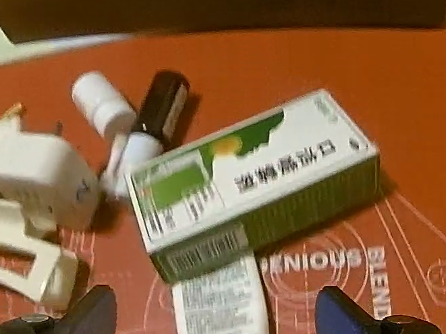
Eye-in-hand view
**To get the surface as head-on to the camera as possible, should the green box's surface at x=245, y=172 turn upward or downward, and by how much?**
Turn it down by 41 degrees.

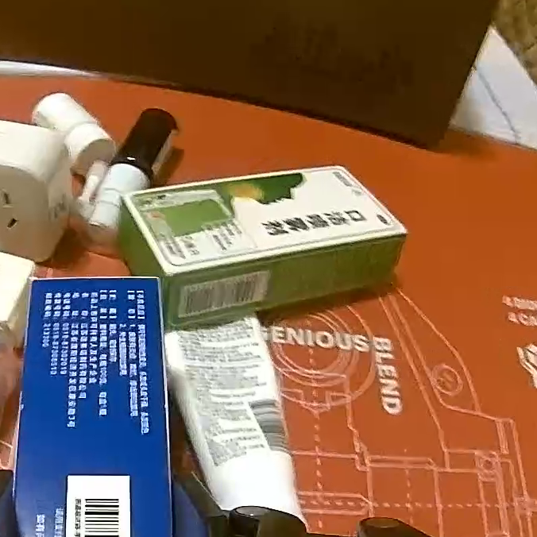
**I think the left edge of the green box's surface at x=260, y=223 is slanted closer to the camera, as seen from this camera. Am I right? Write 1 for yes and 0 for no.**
1

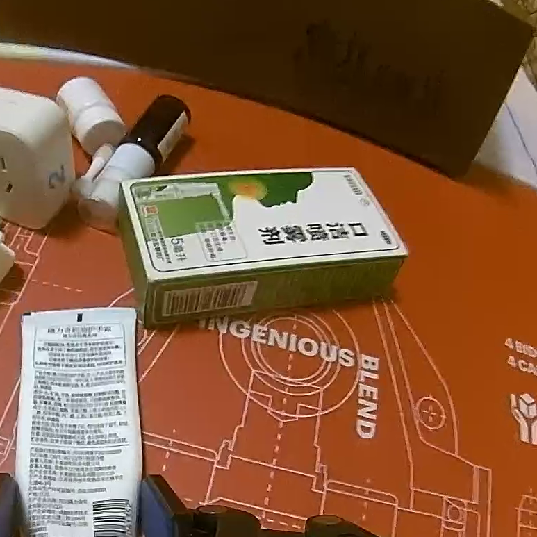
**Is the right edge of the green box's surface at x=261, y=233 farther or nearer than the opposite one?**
Farther.

